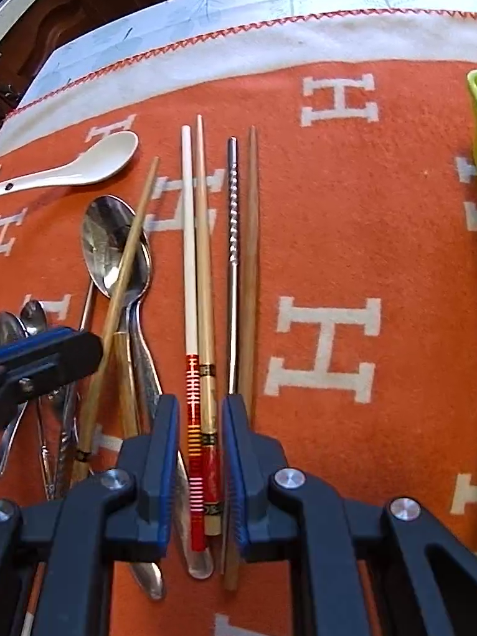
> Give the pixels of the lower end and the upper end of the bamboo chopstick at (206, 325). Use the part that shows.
(212, 535) and (198, 115)
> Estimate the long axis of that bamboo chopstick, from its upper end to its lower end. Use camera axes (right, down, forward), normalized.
(0.06, 0.94, -0.34)
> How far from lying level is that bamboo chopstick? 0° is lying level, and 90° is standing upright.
1 degree
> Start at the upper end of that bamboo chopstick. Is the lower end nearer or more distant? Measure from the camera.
nearer
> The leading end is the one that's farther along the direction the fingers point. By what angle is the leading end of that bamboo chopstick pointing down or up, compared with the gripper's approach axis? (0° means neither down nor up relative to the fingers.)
up by 53 degrees
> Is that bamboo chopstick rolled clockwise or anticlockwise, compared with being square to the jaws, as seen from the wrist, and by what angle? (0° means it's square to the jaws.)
anticlockwise by 2 degrees
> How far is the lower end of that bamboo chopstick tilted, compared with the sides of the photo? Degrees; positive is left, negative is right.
-2
